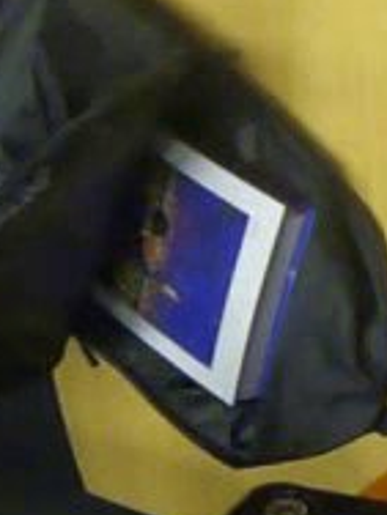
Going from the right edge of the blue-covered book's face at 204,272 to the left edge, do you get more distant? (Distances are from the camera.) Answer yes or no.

yes

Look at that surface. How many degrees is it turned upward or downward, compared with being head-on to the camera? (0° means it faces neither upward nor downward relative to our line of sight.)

downward by 8 degrees

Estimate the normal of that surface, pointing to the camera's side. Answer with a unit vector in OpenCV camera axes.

x=-0.74, y=0.07, z=-0.66

